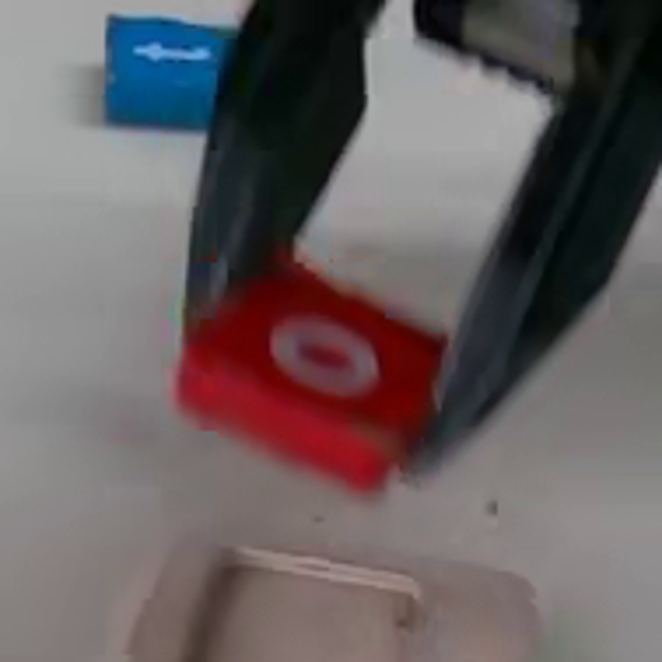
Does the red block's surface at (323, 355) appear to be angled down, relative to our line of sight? No
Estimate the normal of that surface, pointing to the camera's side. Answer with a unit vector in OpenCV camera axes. x=0.26, y=-0.75, z=-0.60
